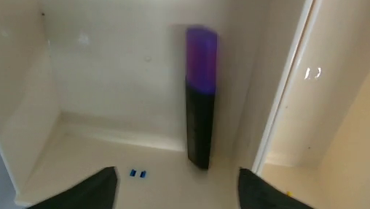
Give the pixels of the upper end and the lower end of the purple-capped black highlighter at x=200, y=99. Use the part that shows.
x=201, y=26 and x=199, y=169

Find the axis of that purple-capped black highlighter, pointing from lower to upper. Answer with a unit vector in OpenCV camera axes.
(-0.01, -0.91, -0.42)

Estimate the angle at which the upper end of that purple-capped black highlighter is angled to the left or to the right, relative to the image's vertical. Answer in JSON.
{"direction": "right", "degrees": 1}

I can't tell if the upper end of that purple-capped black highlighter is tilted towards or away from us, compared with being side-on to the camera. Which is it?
towards

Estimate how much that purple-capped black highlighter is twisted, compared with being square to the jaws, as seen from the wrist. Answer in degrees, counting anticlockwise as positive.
0

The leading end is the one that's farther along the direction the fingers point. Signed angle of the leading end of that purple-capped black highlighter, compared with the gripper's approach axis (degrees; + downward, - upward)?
-72

